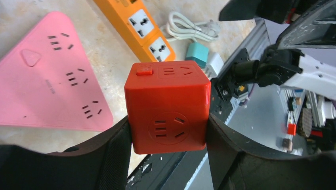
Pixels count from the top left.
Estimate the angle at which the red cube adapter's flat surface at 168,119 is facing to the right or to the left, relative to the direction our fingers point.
right by 4°

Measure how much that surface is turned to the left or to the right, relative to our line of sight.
right by 4°

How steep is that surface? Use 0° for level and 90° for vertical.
44°

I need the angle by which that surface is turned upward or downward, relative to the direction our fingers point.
up by 24°

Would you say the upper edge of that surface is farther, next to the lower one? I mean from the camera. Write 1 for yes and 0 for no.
0

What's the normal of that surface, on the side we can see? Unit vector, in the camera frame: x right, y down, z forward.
[0.05, 0.43, -0.90]

